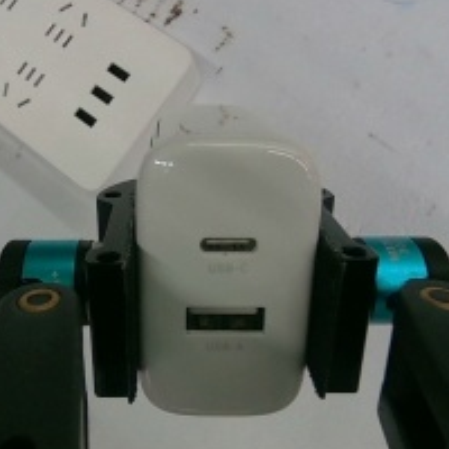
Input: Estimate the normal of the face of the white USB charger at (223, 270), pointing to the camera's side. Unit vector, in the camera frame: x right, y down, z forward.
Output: x=0.12, y=0.33, z=-0.94
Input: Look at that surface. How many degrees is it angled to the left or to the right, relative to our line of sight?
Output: right by 7 deg
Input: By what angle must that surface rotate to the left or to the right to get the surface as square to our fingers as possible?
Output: turn it right by 1 deg
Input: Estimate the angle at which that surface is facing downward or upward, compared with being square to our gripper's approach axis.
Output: up by 3 deg
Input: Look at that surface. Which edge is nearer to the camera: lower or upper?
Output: upper
